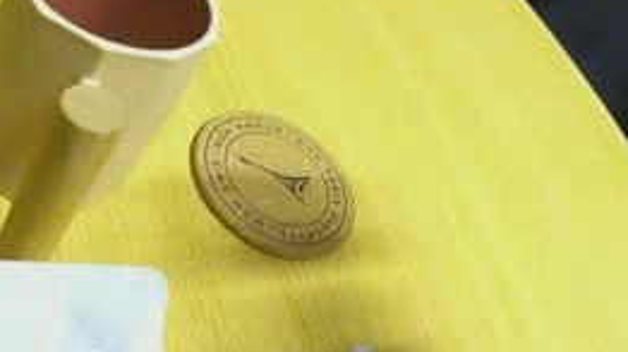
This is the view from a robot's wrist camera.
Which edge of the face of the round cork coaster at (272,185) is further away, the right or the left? the right edge
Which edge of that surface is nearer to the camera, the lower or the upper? the lower edge
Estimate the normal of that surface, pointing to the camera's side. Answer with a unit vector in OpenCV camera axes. [0.54, -0.54, -0.64]
